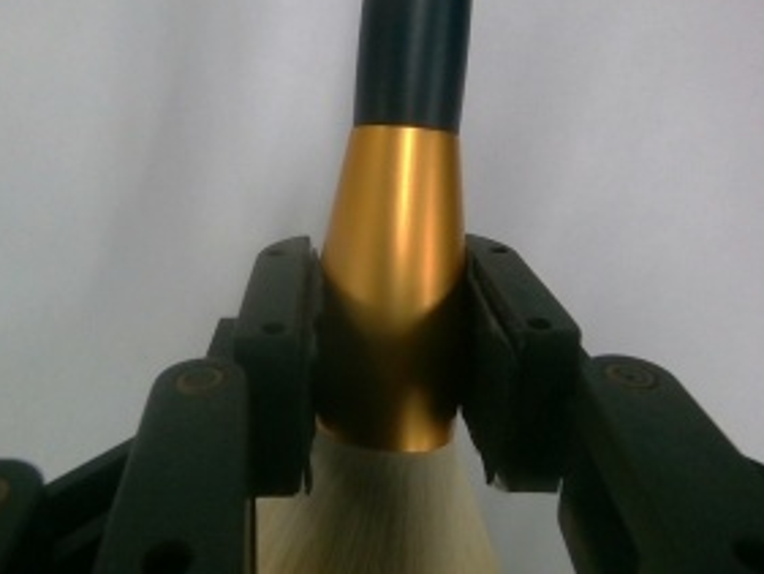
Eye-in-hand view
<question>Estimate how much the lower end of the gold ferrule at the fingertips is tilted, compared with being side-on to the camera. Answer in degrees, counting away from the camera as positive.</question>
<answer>6</answer>
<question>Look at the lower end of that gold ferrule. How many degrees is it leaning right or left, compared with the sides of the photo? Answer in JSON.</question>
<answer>{"direction": "left", "degrees": 4}</answer>
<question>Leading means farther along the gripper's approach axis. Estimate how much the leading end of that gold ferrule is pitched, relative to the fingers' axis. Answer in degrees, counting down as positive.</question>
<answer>-75</answer>
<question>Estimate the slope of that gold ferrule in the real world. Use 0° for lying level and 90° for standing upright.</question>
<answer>5 degrees</answer>
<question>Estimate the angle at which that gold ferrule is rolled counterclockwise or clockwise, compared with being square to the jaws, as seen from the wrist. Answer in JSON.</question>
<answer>{"direction": "clockwise", "degrees": 4}</answer>
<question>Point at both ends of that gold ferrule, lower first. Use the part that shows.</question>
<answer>(380, 448) and (405, 126)</answer>
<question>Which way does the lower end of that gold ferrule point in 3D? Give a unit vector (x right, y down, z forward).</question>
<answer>(-0.08, 0.99, 0.10)</answer>
